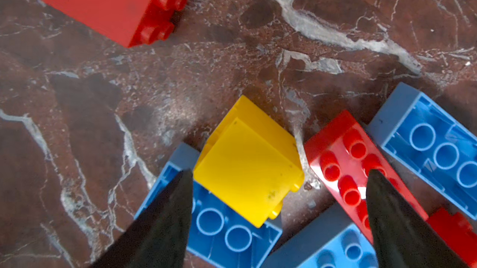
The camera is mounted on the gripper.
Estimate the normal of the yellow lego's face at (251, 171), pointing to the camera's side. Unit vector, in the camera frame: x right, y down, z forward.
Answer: x=-0.08, y=0.40, z=-0.91
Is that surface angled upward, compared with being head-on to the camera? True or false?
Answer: false
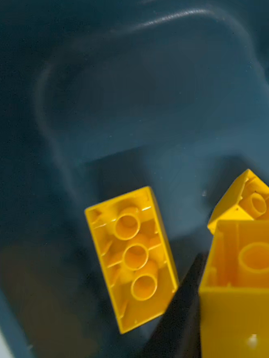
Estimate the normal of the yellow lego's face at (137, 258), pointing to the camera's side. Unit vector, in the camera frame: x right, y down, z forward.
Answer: x=-0.09, y=0.15, z=-0.99
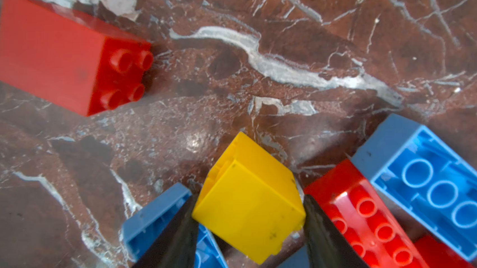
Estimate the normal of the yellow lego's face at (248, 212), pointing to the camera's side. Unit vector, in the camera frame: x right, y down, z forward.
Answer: x=-0.09, y=0.30, z=-0.95
